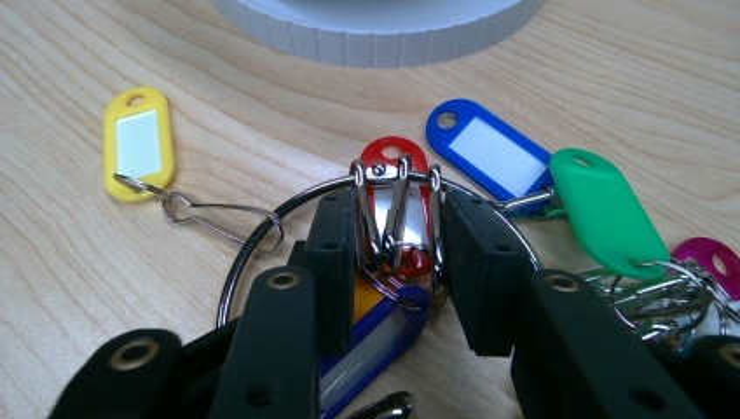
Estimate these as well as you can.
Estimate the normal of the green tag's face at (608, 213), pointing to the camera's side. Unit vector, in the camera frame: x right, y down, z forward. (0.14, -0.67, -0.73)
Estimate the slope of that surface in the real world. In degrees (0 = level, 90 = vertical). 18 deg
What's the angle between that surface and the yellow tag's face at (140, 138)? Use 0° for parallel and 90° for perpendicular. 17 deg
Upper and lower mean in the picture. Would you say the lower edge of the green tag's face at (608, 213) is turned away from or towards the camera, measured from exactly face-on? towards the camera
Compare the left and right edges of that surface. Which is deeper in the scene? the right edge
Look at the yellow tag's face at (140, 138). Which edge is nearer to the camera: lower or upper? the lower edge
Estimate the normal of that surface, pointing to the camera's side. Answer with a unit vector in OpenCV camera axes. (0.01, -0.46, -0.89)
